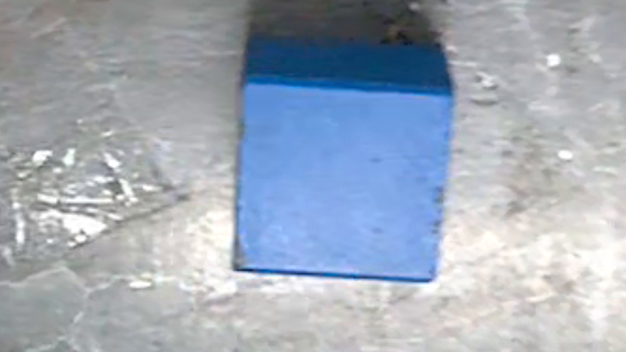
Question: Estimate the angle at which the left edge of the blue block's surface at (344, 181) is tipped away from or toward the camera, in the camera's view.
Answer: Toward by 1 degree

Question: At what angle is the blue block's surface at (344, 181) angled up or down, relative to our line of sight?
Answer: Down by 26 degrees

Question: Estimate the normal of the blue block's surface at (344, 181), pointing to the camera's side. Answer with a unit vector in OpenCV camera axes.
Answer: [-0.01, 0.43, -0.90]

